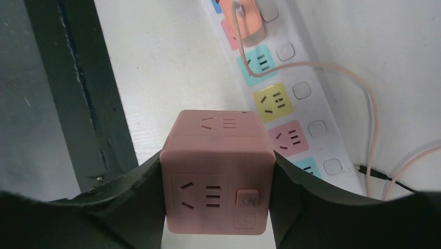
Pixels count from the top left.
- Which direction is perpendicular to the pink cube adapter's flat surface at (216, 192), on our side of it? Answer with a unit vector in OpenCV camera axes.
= x=-0.02, y=0.39, z=-0.92
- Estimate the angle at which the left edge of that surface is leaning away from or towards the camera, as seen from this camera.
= away by 3 degrees
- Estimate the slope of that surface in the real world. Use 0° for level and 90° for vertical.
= 20 degrees
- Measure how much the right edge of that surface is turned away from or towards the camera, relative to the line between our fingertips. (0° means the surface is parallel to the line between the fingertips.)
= towards by 1 degree
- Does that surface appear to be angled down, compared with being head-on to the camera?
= yes
